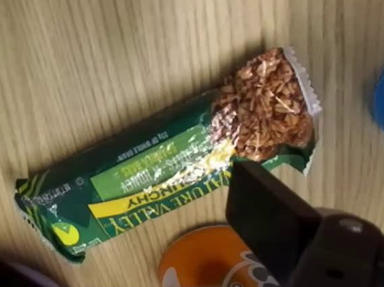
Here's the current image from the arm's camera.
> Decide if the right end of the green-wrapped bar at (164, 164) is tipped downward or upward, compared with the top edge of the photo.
Upward
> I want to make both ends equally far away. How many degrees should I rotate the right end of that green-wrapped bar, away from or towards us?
Turn it 2° towards us
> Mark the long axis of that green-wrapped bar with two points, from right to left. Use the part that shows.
(316, 85) and (32, 233)
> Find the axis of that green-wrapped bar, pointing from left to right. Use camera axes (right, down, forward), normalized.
x=0.87, y=-0.49, z=0.09
